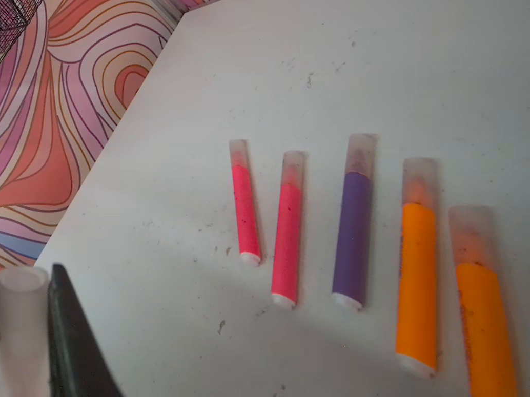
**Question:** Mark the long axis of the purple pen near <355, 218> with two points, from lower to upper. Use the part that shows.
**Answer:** <348, 308> and <362, 133>

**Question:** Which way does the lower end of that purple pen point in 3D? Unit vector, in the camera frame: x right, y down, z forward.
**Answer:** x=-0.22, y=0.85, z=-0.48

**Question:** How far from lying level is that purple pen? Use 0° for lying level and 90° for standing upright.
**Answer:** 1 deg

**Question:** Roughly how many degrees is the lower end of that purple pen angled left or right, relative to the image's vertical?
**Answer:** 5 deg left

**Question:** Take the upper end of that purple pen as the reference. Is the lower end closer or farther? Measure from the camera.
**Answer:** Closer

